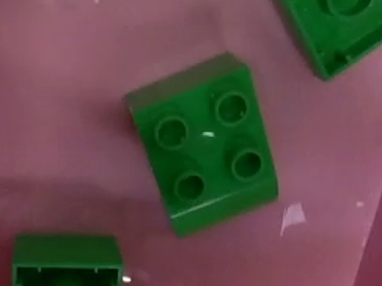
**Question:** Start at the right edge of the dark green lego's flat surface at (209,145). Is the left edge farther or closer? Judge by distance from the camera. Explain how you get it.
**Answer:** Normal (right, down, forward): (0.18, 0.24, -0.95)
Result: closer

